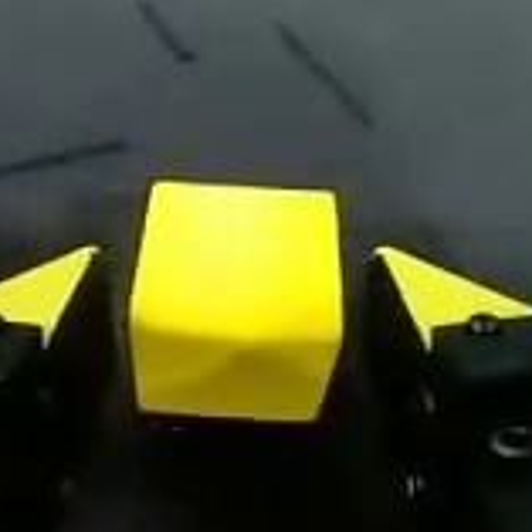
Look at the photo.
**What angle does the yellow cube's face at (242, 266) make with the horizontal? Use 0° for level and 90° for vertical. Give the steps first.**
Normal (right, down, forward): x=0.10, y=-0.57, z=-0.81
Up: x=0.07, y=-0.61, z=-0.79
Result: 3°.

